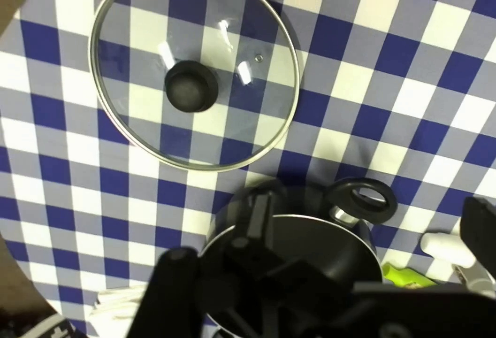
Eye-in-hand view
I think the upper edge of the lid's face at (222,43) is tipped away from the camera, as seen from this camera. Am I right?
No.

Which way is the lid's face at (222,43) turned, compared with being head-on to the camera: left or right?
Left.

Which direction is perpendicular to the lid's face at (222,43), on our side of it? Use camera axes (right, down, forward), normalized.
[-0.15, 0.48, -0.86]

